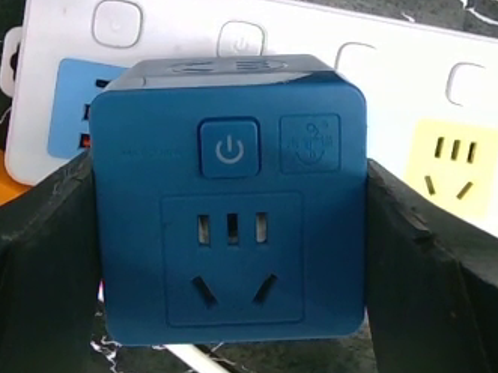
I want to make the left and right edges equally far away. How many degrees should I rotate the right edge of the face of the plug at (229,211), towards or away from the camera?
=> turn it 1 degree towards the camera
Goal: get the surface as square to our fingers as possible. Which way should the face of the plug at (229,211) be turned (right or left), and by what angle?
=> turn it 2 degrees left
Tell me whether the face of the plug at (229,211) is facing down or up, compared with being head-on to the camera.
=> down
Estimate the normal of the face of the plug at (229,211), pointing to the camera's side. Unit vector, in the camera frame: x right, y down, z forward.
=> (0.04, 0.28, -0.96)
